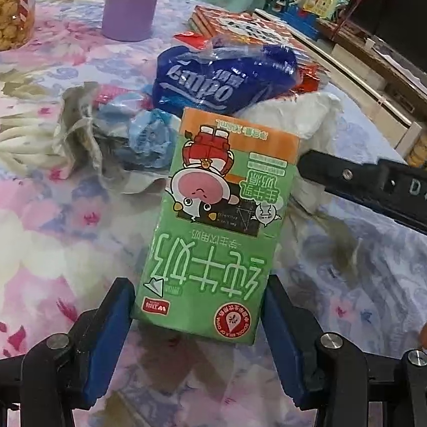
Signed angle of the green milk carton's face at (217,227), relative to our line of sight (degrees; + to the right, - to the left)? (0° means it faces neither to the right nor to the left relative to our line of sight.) 2
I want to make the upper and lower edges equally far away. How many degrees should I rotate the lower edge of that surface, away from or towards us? Turn it away from us by 5°
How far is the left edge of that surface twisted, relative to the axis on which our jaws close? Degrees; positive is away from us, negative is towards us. 4
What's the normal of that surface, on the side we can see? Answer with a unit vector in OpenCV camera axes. [0.01, -0.13, -0.99]
